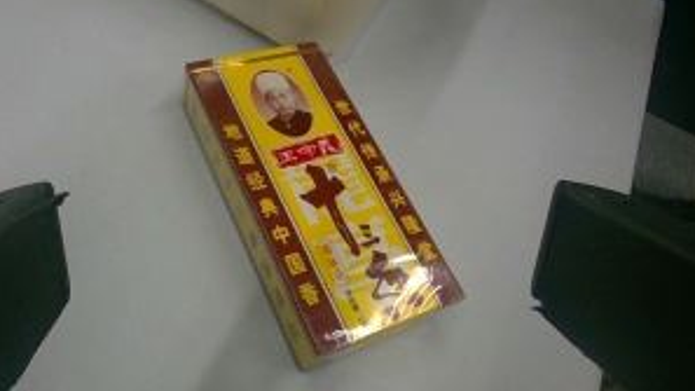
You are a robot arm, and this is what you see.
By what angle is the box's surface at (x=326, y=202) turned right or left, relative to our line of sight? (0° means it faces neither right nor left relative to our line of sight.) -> right by 21°
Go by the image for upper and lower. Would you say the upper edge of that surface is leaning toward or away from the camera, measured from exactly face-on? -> away from the camera
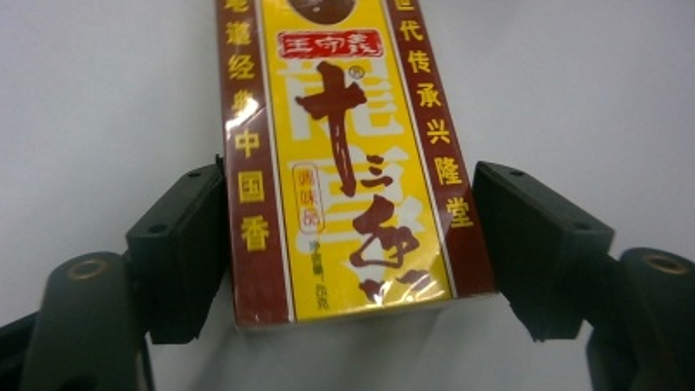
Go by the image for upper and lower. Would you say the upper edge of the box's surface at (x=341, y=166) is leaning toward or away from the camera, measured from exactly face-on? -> away from the camera
